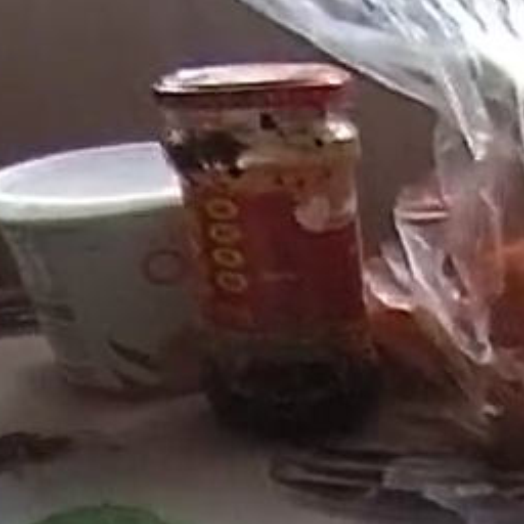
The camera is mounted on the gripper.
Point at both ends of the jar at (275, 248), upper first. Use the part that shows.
(243, 63) and (300, 437)

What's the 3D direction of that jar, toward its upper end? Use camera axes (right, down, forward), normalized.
(-0.11, -0.96, -0.26)

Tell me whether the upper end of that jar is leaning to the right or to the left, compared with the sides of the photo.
Left.

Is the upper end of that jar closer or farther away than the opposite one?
Closer.

